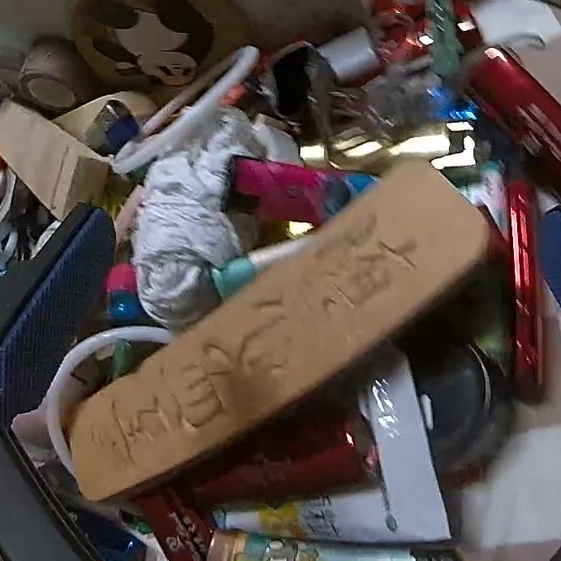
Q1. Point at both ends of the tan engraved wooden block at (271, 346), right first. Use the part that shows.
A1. (461, 191) and (66, 471)

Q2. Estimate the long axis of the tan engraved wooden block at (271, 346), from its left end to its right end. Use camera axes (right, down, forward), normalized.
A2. [0.75, -0.61, -0.25]

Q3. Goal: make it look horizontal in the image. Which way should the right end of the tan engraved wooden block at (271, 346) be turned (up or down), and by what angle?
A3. turn it 35° down

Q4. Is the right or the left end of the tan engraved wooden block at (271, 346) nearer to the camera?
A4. the right end

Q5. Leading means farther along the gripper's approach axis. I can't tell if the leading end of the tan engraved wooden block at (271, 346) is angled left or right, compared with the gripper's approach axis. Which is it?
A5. right

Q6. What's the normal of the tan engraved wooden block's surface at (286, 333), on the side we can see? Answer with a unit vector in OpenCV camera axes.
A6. [-0.53, -0.33, -0.78]

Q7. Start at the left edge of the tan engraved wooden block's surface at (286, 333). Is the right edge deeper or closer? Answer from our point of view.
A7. closer

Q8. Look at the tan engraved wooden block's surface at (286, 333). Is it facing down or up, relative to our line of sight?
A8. up

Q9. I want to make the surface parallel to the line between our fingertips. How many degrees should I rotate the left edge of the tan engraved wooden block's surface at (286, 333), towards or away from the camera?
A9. turn it 28° towards the camera

